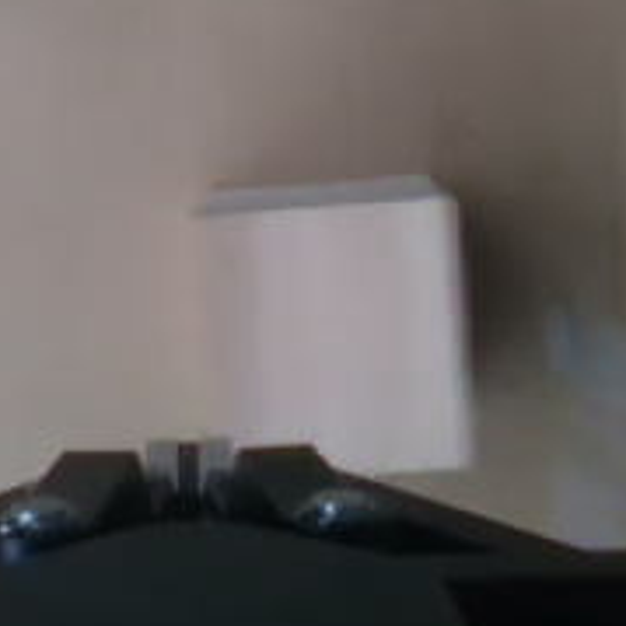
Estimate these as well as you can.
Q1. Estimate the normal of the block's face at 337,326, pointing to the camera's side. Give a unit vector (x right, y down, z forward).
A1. x=0.03, y=0.14, z=-0.99

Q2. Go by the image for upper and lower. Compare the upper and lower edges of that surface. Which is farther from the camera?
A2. the lower edge

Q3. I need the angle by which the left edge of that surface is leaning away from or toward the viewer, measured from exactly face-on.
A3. 3 degrees toward the viewer

